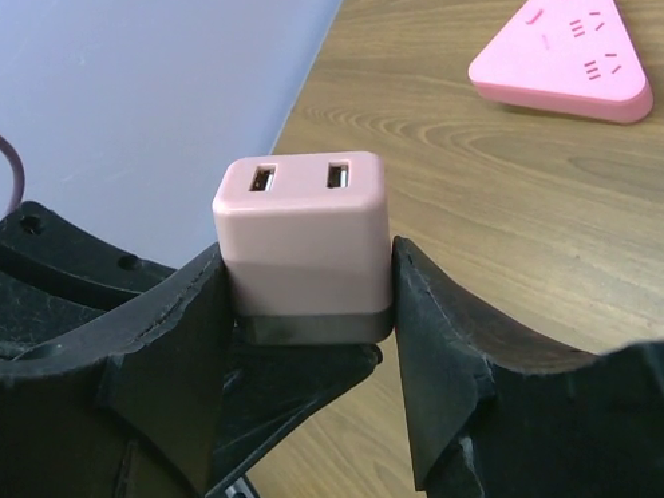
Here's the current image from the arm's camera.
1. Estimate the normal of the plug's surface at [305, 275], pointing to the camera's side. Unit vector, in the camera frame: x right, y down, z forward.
[-0.04, 0.54, -0.84]
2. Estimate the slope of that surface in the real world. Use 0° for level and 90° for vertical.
65 deg
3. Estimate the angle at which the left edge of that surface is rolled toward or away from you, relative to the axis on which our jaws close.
2 deg away from me
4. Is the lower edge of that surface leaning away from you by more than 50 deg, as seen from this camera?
nope
